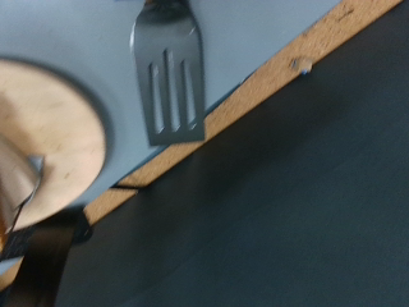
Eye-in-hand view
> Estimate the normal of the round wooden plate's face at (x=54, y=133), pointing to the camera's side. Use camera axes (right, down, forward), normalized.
[0.12, 0.51, -0.85]
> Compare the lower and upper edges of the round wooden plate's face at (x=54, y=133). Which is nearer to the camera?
the upper edge
